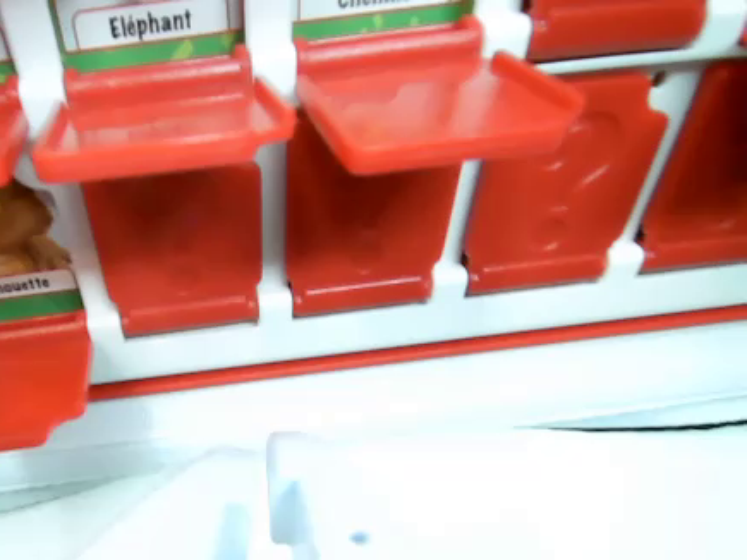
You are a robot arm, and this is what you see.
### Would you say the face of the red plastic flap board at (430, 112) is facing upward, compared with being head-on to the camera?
yes

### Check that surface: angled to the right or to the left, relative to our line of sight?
to the right

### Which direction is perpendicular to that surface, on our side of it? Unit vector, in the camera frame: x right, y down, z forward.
[0.10, -0.84, -0.54]

